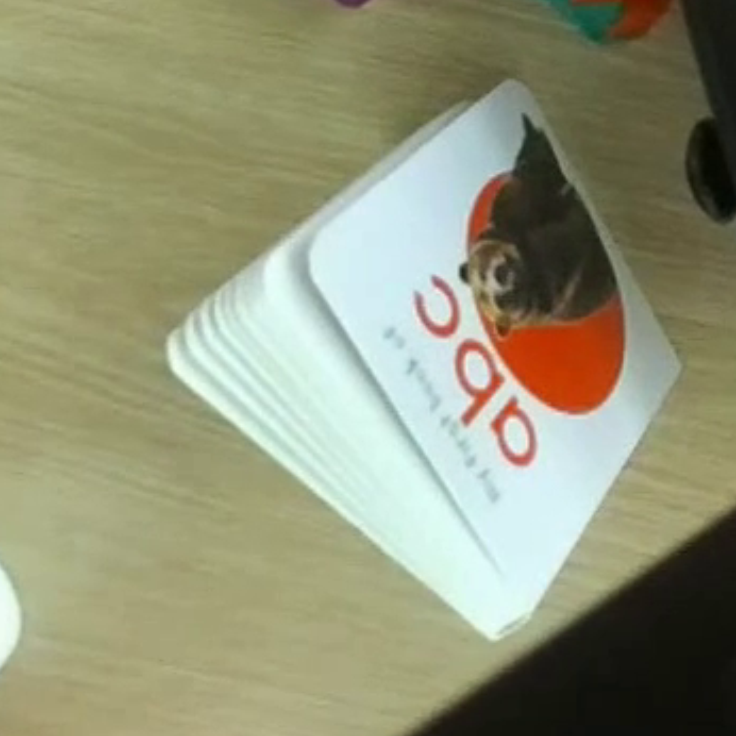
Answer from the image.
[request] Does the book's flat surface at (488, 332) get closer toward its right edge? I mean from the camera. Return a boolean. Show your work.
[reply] Normal (right, down, forward): [0.73, -0.26, -0.63]
Result: False
